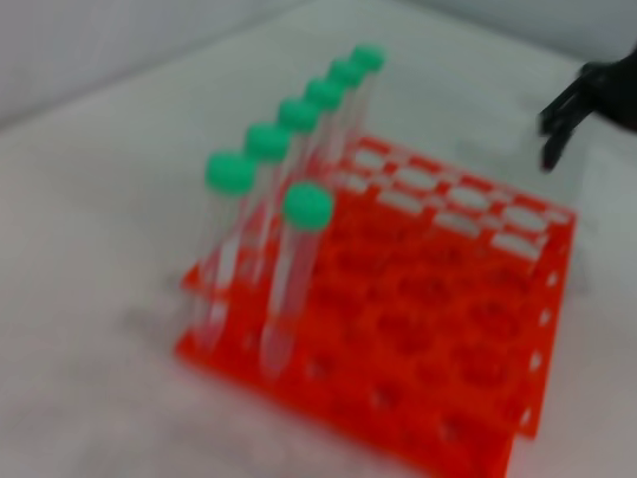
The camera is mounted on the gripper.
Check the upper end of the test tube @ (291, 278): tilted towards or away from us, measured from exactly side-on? Towards us.
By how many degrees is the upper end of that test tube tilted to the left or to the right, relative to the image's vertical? To the right by 13°.
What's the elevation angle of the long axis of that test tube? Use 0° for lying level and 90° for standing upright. 88°.
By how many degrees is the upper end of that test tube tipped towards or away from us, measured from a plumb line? Towards us by 2°.
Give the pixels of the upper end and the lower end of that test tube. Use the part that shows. (313, 183) and (268, 377)
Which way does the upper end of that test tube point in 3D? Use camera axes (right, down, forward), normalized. (0.19, -0.77, -0.61)
